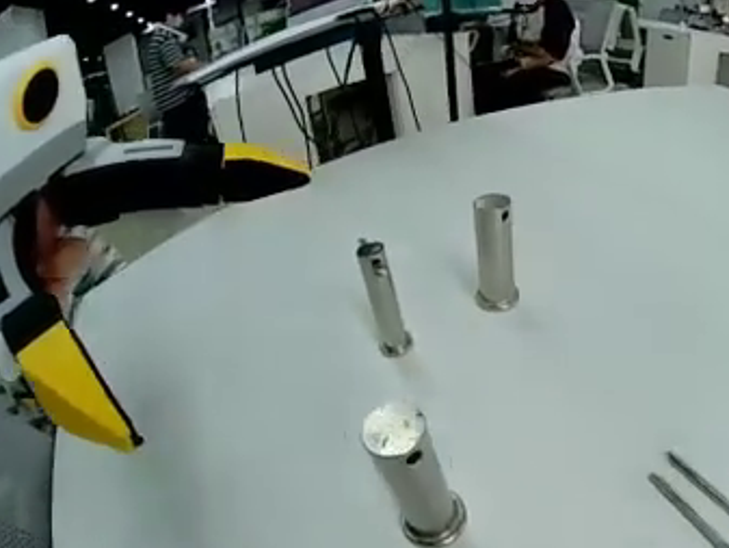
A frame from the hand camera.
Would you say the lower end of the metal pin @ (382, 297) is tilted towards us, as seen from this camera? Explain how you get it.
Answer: Ends: lower (398, 356); upper (367, 237)
Axis, upper to lower (right, down, forward): (0.23, 0.81, 0.54)
Result: no
